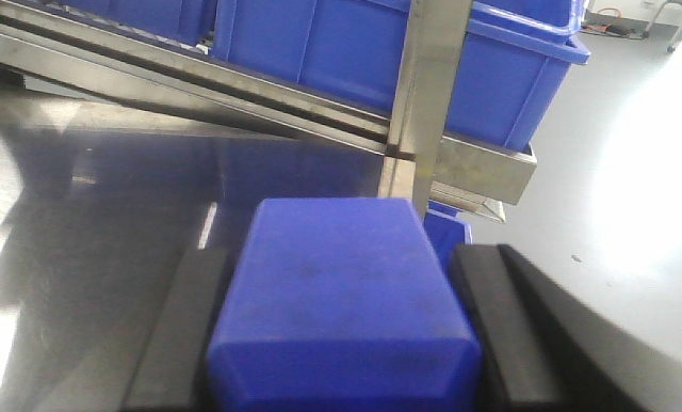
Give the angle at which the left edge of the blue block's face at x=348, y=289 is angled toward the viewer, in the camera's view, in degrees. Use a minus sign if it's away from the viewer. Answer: 0
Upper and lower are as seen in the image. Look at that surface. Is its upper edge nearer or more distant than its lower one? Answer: more distant
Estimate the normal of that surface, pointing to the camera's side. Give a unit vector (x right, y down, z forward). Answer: [-0.01, -0.90, -0.44]
